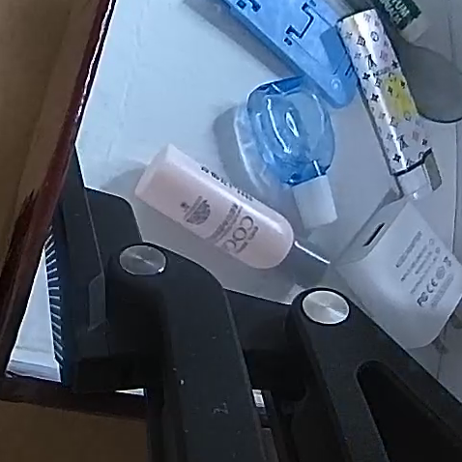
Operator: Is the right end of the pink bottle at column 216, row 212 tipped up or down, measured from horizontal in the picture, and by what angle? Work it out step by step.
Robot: Ends: right column 288, row 256; left column 145, row 167
Result: 32 degrees down.
